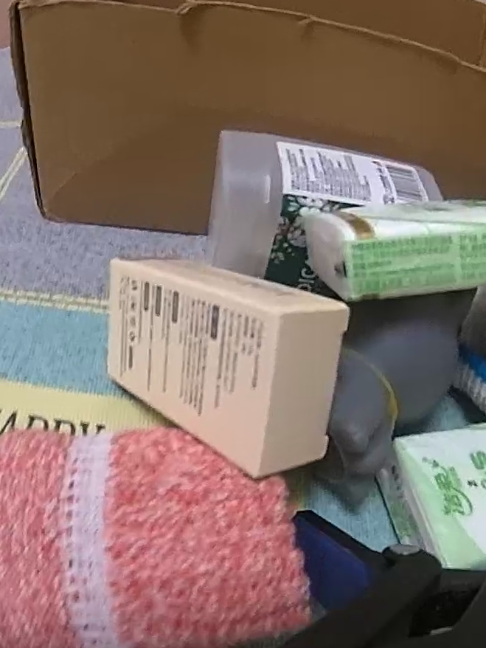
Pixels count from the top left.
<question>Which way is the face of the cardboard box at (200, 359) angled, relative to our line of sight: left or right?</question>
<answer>Left</answer>
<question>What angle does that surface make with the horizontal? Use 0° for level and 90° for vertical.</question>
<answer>71 degrees</answer>
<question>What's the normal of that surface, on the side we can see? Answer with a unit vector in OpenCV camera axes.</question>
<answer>[-0.73, 0.04, -0.68]</answer>
